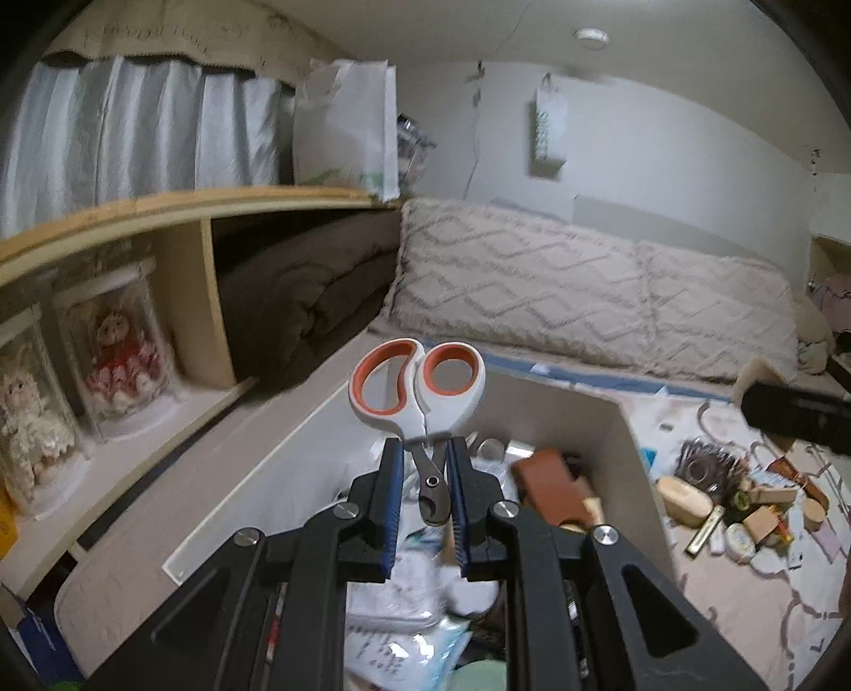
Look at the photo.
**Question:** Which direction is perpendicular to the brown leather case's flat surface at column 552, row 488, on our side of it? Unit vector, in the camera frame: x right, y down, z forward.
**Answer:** (-0.10, -0.92, -0.38)

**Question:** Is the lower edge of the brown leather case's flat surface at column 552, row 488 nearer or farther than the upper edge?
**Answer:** nearer

